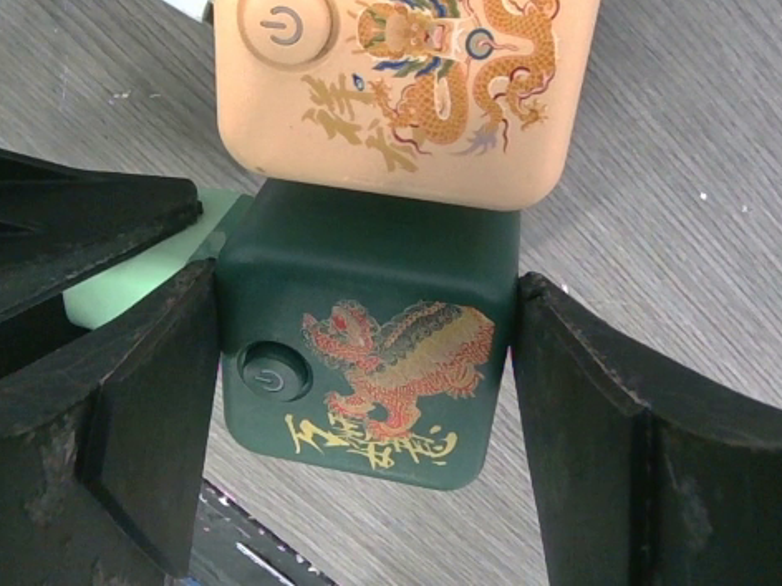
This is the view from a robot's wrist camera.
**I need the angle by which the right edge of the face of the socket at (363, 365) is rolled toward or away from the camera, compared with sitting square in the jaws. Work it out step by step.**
Normal (right, down, forward): x=-0.16, y=0.58, z=-0.80
Line between the fingertips: x=1.00, y=0.00, z=0.01
Result: 10 degrees toward the camera.

